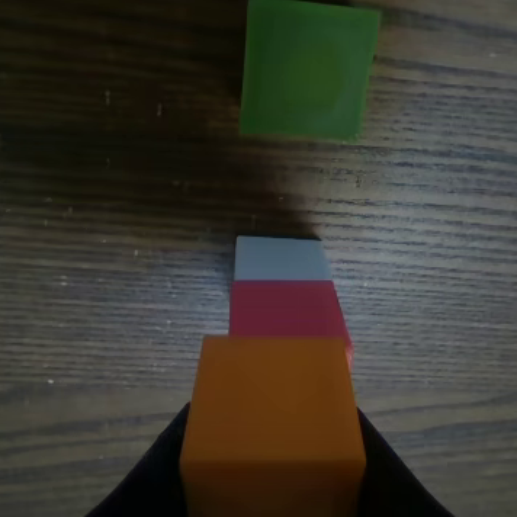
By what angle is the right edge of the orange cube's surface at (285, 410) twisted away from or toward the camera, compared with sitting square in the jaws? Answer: away from the camera by 3 deg
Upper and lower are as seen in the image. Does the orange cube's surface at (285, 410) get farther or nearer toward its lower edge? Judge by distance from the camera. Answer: nearer
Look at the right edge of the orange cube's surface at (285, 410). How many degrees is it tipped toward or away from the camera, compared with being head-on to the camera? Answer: away from the camera by 3 deg
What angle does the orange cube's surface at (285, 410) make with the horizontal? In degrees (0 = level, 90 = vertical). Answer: 75 deg
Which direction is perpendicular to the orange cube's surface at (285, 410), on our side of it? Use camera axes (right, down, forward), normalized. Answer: x=0.00, y=-0.73, z=-0.68
